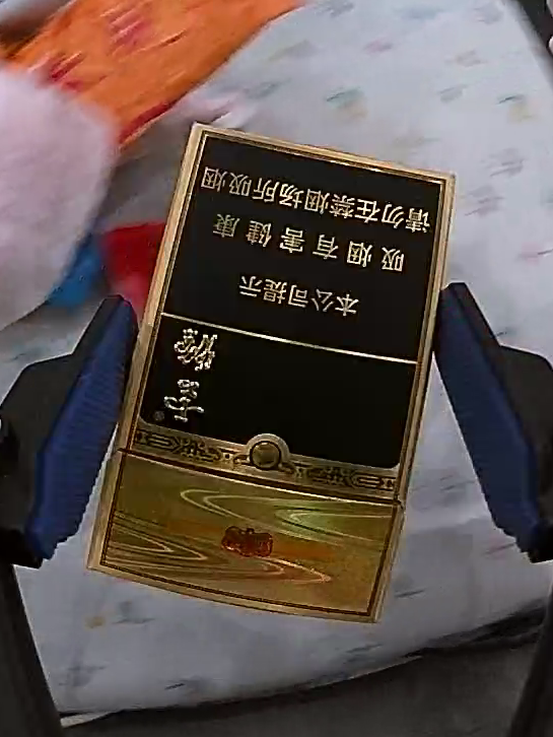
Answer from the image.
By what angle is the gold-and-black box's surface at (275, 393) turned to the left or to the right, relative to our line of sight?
To the right by 3 degrees

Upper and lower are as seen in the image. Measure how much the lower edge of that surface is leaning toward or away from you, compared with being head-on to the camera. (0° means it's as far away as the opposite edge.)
Toward me by 1 degree

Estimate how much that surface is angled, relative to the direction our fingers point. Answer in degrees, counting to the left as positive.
-3

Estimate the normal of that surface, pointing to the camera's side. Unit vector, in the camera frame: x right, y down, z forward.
x=0.05, y=-0.06, z=-1.00

